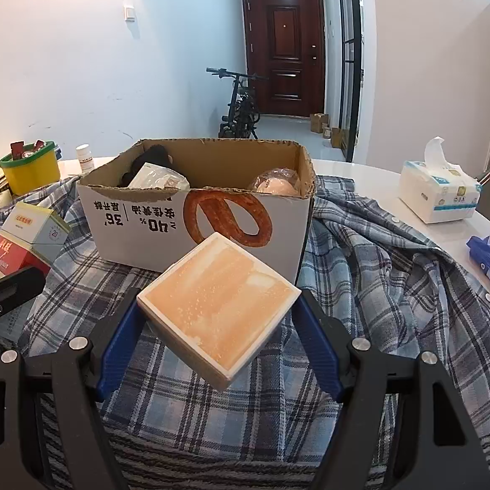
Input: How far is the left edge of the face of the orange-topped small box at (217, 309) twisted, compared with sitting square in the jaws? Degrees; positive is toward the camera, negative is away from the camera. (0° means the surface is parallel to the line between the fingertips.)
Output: 2
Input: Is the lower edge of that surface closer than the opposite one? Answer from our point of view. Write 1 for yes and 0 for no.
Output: 1
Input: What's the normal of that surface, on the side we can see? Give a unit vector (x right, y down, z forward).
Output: x=0.12, y=-0.61, z=-0.78
